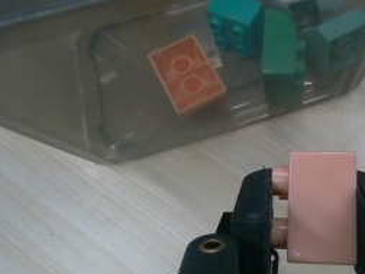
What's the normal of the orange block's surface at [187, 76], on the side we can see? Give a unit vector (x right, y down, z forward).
(0.26, 0.90, -0.36)
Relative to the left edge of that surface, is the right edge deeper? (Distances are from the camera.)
yes
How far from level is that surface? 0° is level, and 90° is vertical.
82 degrees
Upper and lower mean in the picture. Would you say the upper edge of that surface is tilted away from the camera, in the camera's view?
no
